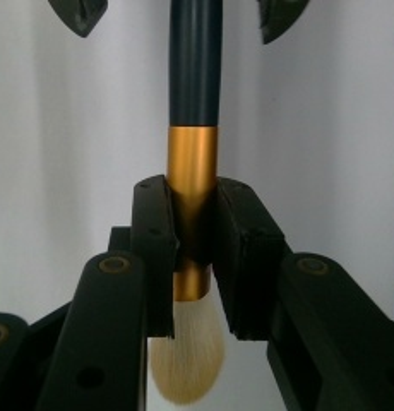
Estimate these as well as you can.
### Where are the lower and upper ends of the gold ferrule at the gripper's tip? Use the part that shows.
(195, 300) and (192, 127)

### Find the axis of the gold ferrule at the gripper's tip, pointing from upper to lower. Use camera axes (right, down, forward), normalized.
x=0.01, y=0.88, z=0.48

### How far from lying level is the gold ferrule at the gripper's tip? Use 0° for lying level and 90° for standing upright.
18°

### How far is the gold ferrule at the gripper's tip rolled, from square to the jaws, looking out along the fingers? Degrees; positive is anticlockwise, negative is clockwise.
4

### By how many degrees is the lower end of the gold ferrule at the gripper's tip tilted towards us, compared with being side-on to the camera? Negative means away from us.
-32

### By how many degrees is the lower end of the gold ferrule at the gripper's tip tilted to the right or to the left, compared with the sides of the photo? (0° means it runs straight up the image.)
1° right

